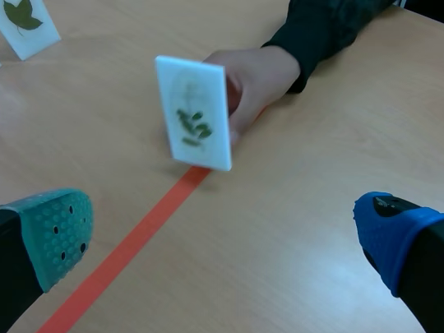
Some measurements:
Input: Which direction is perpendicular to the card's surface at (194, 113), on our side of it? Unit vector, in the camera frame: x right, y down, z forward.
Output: (-0.36, 0.55, -0.75)
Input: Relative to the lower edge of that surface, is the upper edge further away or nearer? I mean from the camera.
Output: Nearer
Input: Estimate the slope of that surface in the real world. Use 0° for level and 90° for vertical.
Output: 71°
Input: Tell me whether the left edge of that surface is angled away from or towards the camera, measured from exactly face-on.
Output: Away
